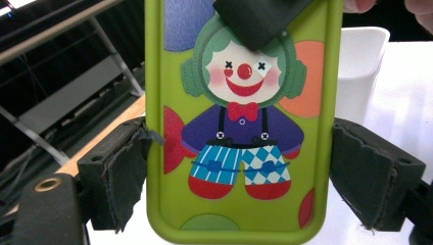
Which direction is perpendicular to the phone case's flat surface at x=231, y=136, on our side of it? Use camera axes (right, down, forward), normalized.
[-0.05, 0.13, -0.99]
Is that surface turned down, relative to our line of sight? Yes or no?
Yes.
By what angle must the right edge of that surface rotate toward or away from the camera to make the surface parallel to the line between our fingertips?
Turn it 3° away from the camera.
